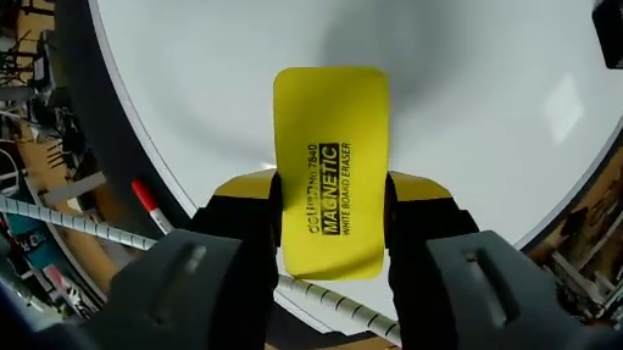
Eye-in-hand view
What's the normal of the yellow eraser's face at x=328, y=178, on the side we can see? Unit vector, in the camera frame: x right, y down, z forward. (-0.08, 0.30, -0.95)
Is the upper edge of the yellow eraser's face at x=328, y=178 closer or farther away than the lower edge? Closer
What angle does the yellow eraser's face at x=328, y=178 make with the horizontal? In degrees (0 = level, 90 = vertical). 8°
